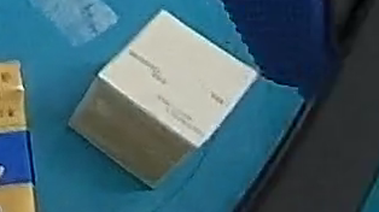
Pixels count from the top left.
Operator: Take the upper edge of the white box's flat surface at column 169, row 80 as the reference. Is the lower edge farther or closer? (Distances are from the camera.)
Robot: Closer.
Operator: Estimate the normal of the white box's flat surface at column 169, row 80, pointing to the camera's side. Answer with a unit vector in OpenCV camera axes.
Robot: [0.30, -0.40, -0.87]
